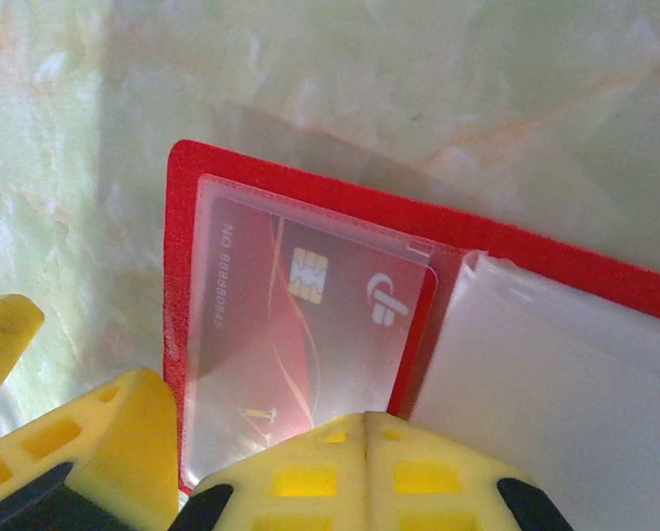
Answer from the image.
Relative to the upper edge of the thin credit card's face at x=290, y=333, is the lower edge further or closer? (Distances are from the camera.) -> Further
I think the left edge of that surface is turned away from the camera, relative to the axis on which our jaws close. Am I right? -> Yep
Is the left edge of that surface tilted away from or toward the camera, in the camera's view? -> Away
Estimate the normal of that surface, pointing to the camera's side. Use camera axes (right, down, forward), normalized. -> x=-0.51, y=0.22, z=-0.83
